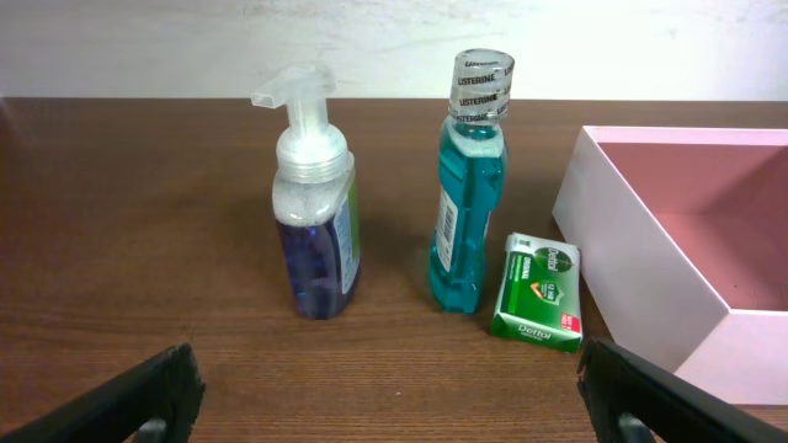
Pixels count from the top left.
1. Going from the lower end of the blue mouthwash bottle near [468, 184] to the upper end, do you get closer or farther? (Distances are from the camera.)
closer
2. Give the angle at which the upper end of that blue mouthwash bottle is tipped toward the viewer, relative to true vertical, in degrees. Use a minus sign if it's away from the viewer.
-6
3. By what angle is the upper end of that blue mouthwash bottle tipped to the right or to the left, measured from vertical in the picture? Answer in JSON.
{"direction": "right", "degrees": 8}
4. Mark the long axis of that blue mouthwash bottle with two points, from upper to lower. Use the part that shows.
[487, 49] and [450, 311]
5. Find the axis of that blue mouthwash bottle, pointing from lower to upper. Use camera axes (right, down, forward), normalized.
[0.02, -0.84, -0.55]
